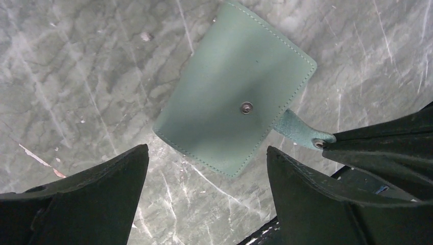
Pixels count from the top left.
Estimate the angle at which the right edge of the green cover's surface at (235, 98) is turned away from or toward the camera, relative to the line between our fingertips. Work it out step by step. Normal (right, down, forward): (0.02, 0.18, -0.98)
Line between the fingertips: (1.00, 0.01, 0.00)
Result: 1 deg away.
